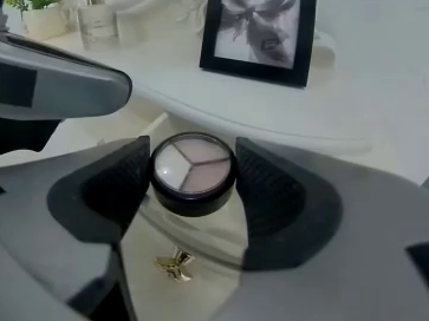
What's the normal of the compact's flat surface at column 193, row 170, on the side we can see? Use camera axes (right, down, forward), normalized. [0.06, -0.18, -0.98]
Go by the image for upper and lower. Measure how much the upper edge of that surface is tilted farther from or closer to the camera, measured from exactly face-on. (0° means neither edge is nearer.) farther by 8 degrees
